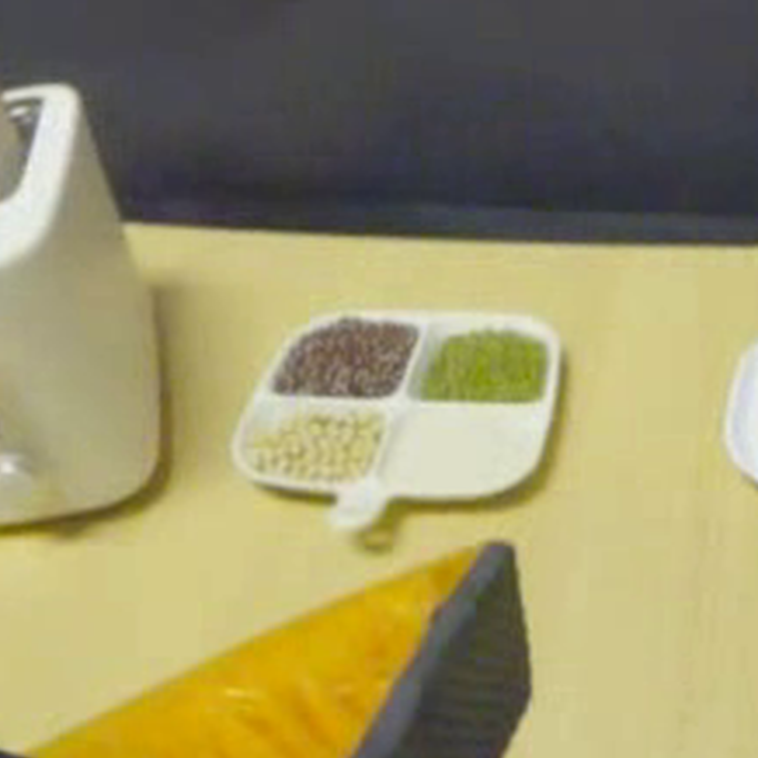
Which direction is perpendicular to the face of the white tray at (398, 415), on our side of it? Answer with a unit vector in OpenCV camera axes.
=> x=-0.18, y=-0.76, z=-0.63
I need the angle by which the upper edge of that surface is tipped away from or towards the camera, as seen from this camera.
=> 48° away from the camera
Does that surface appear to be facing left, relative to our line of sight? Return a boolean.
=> True
